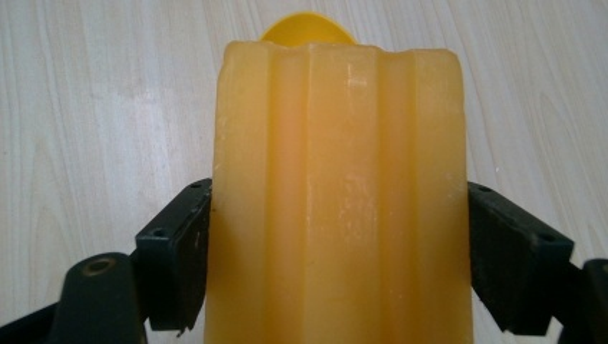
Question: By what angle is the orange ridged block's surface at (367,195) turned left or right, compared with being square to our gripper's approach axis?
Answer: Right by 3°

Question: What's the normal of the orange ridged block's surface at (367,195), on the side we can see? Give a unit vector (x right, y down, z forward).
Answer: x=0.06, y=-0.12, z=-0.99

